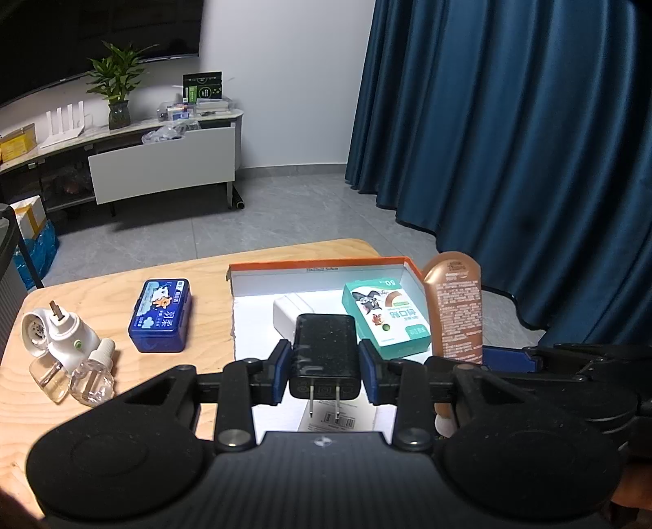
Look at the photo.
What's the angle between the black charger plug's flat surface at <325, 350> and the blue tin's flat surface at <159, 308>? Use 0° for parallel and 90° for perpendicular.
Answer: 7°.
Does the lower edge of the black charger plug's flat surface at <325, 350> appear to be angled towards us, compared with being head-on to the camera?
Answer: Yep.
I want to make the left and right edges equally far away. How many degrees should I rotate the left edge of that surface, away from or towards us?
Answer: Turn it 1° away from us.
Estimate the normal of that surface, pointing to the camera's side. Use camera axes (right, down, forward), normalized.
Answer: x=0.02, y=-0.86, z=-0.51
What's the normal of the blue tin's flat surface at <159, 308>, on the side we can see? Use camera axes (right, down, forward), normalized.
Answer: x=0.12, y=-0.81, z=-0.57
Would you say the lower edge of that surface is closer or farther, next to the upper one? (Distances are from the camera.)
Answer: Closer.
